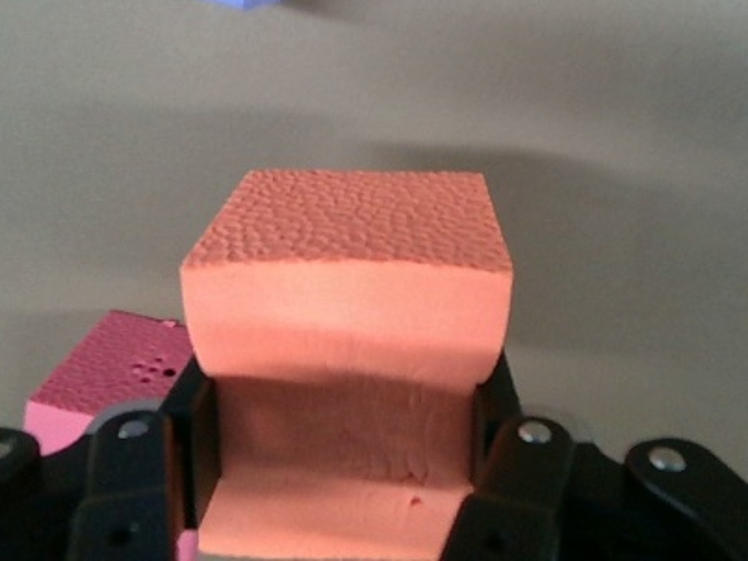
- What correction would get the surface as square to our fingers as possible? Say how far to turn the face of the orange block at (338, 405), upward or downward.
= turn it upward by 9 deg
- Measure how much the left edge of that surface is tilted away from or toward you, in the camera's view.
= away from me by 5 deg
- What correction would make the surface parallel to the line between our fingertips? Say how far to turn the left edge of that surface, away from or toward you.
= 0 deg
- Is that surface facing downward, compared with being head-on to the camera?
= yes
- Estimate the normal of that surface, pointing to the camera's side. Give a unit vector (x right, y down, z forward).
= x=-0.03, y=0.45, z=-0.89
